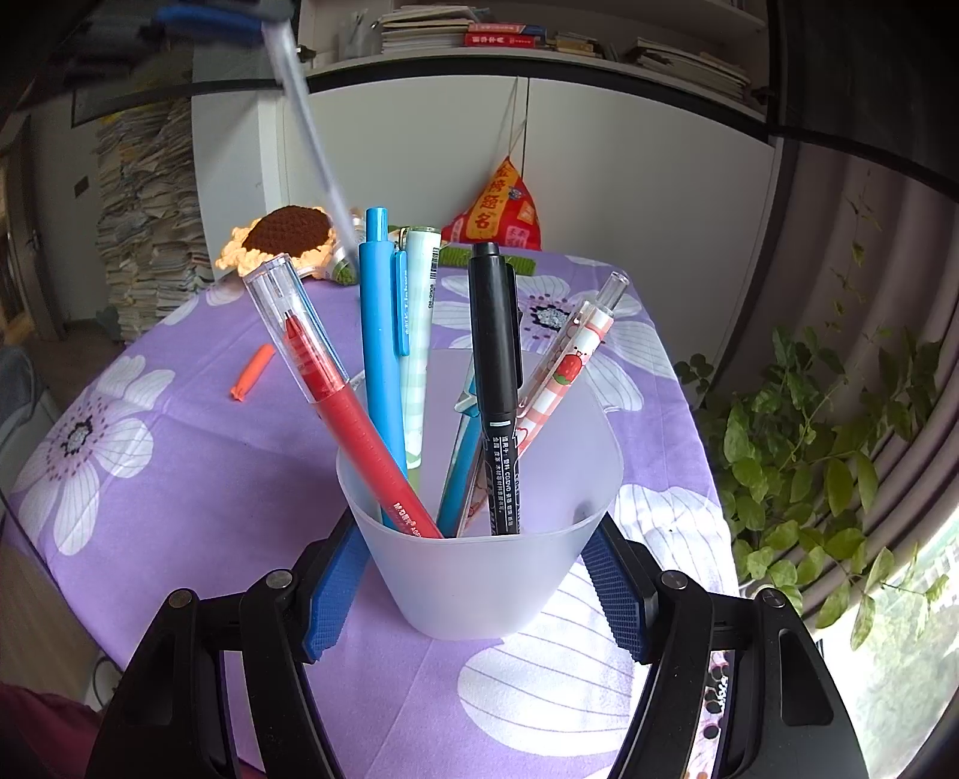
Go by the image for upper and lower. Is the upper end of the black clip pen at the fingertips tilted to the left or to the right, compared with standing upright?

left

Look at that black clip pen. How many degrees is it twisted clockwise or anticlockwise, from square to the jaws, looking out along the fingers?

3° anticlockwise

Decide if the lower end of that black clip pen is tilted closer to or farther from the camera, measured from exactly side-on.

farther

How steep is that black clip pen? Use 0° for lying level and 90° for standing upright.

61°

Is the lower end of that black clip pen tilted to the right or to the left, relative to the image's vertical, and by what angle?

3° right

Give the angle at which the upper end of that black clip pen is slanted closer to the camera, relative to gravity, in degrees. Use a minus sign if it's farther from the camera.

-28

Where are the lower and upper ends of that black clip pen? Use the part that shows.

(503, 534) and (489, 242)

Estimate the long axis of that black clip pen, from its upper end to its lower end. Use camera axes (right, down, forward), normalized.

(0.06, 0.98, 0.17)

